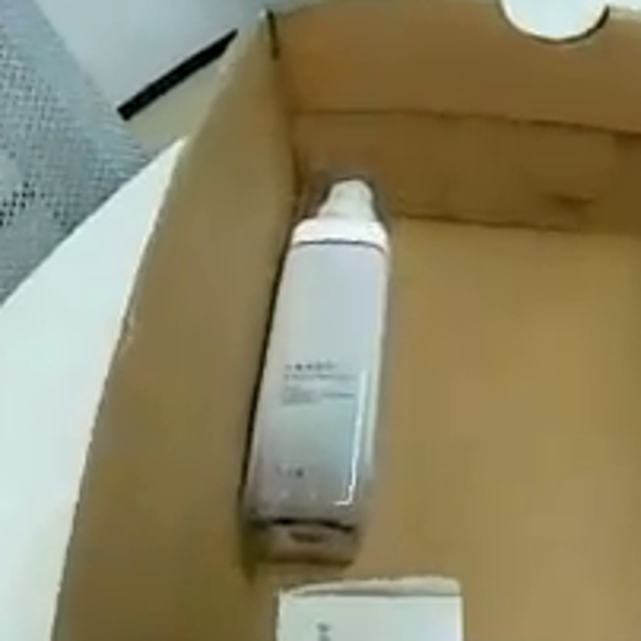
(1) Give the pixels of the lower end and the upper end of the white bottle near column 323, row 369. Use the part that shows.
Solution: column 299, row 559 and column 351, row 180
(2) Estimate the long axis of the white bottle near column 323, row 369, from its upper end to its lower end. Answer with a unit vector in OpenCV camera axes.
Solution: x=-0.11, y=0.80, z=-0.59
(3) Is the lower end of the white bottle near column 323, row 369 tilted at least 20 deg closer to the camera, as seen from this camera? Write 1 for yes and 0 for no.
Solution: 1
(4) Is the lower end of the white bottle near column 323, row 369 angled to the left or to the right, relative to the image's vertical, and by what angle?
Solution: left by 8 deg
